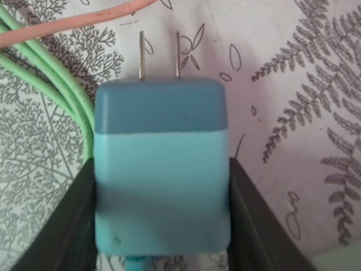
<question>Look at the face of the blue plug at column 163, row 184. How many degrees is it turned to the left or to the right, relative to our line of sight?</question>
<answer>1° to the right.</answer>
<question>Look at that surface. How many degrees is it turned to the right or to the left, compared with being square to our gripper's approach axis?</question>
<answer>0°.</answer>
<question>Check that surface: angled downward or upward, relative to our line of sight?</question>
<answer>Downward.</answer>
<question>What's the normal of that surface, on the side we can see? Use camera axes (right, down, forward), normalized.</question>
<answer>x=0.07, y=0.23, z=-0.97</answer>
